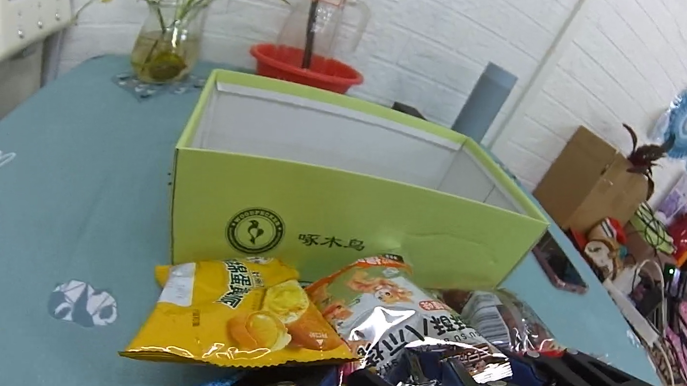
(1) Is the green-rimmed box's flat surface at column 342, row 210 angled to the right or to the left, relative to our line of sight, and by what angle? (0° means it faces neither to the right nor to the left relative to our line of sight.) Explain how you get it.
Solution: Normal (right, down, forward): x=0.21, y=0.56, z=-0.80
Result: 15 deg to the right
